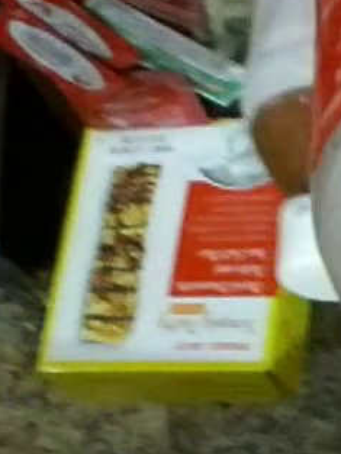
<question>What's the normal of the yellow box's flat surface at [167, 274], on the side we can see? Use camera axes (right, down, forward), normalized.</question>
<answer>x=-0.36, y=-0.51, z=-0.78</answer>
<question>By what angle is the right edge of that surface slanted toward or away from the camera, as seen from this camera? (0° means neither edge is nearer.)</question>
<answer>25 degrees toward</answer>
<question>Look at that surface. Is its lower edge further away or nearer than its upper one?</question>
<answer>Nearer</answer>
